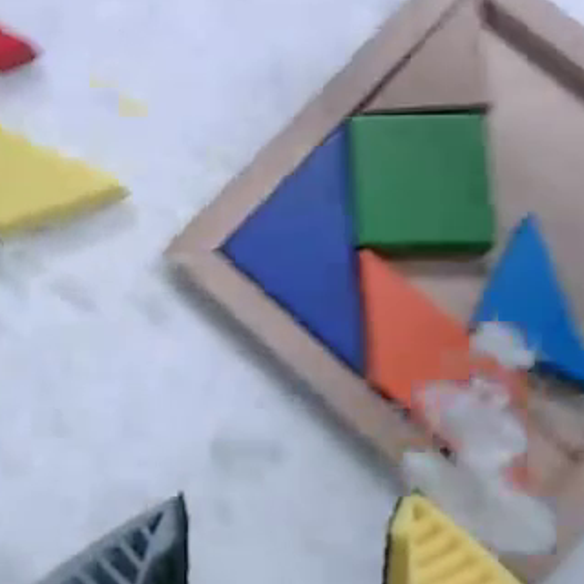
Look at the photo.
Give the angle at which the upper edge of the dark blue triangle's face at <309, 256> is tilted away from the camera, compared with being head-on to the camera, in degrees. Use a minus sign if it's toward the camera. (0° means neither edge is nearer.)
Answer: 13
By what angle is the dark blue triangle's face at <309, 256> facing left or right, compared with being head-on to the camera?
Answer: Right by 8°.
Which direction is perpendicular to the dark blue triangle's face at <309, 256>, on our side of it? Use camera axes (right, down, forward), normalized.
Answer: x=0.11, y=-0.19, z=-0.98
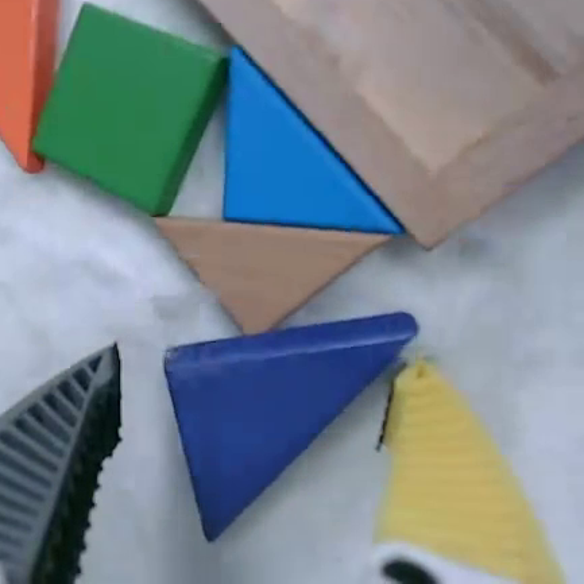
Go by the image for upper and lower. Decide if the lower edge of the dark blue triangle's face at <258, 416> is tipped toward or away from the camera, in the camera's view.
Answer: Away from the camera.
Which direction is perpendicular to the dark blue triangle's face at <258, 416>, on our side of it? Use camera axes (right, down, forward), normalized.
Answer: x=0.07, y=0.27, z=-0.96
